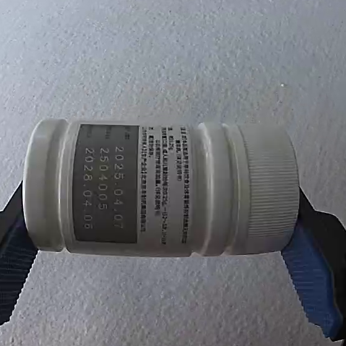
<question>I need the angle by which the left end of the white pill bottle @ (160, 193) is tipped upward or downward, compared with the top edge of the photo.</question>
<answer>Up by 1°.</answer>
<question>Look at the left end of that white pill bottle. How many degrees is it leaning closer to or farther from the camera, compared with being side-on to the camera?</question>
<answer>Closer by 4°.</answer>
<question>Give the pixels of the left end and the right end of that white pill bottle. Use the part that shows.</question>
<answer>(22, 186) and (298, 190)</answer>
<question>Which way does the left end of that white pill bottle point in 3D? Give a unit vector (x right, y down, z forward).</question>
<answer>(-1.00, -0.02, -0.09)</answer>
